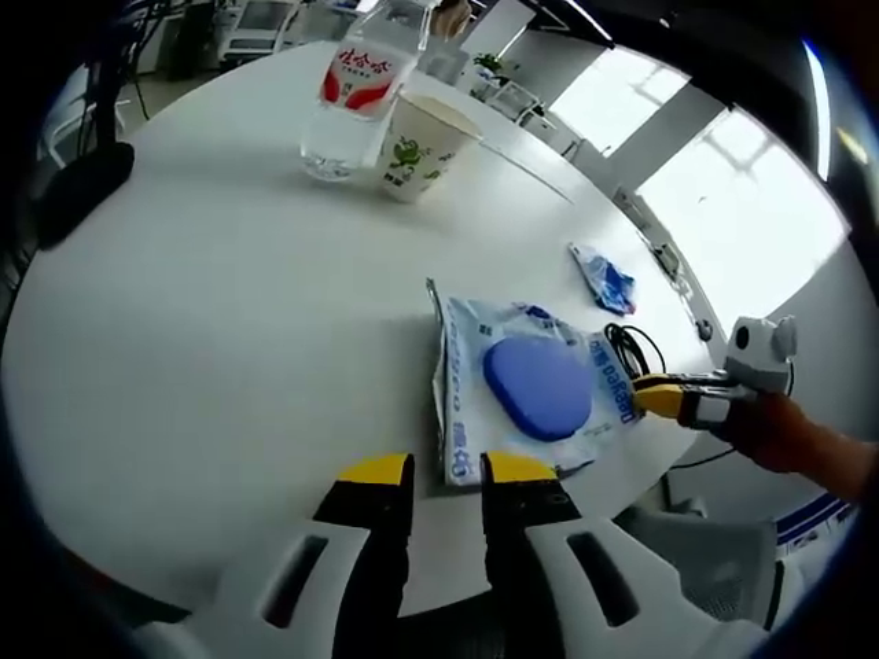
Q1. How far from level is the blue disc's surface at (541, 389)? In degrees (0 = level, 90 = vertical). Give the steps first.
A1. Normal (right, down, forward): [0.46, -0.48, -0.75]
Up: [0.50, -0.47, -0.73]
Result: 3°

